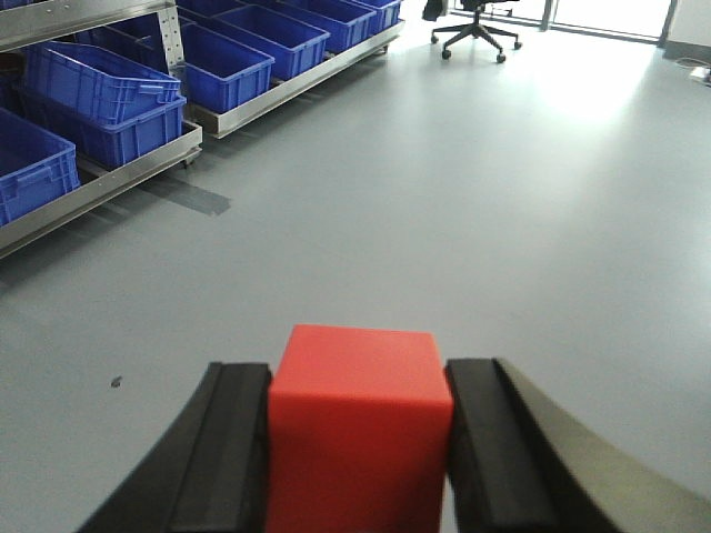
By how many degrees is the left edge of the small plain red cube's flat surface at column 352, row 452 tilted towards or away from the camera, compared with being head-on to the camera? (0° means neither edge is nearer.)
3 degrees away from the camera.
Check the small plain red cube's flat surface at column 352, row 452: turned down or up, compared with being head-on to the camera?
Down.
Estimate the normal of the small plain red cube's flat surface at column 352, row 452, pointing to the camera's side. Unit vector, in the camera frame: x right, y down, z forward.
(-0.04, 0.34, -0.94)
